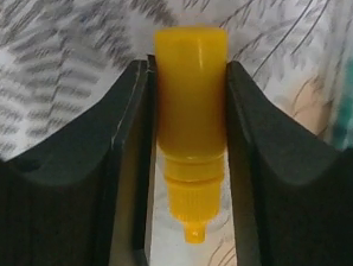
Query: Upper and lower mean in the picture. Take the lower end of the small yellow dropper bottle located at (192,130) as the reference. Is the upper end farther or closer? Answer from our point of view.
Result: closer
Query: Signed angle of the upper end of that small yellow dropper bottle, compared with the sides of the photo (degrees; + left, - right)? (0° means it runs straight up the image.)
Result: 2
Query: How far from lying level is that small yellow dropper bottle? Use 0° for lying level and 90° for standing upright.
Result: 4°
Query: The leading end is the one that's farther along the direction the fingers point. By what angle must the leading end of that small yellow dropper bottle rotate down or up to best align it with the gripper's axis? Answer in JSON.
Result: {"turn": "down", "degrees": 45}
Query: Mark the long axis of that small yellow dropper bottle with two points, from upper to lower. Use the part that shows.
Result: (188,26) and (197,244)
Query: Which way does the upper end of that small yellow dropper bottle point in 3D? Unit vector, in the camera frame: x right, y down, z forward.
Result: [-0.05, -0.94, -0.34]
